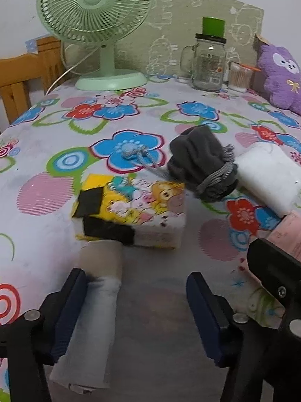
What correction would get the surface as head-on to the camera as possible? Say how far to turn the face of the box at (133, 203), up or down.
Turn it down by 45°.
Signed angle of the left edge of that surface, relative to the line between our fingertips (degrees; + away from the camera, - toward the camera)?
1
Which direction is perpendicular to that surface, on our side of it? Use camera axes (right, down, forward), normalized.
[0.06, -0.72, -0.69]
